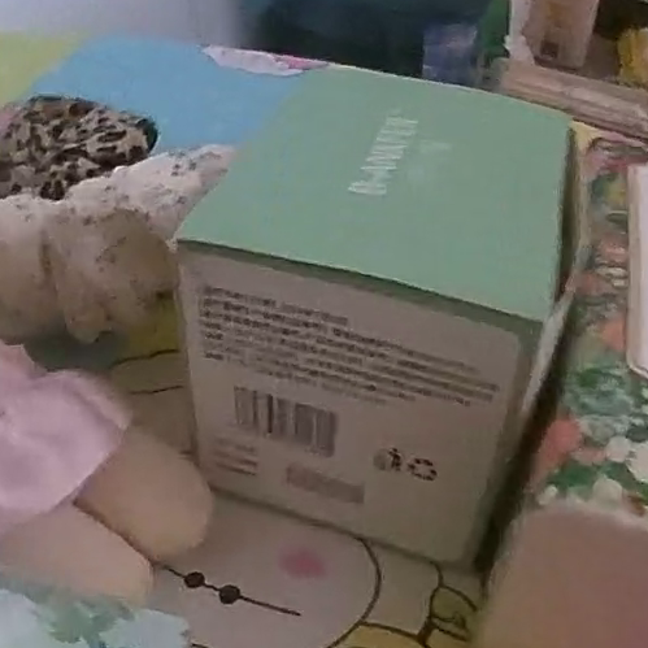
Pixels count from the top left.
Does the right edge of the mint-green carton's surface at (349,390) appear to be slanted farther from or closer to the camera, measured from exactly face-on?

closer

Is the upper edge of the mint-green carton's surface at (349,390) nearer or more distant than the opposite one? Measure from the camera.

nearer

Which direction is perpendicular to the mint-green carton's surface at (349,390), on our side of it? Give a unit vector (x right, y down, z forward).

(-0.30, 0.54, -0.79)

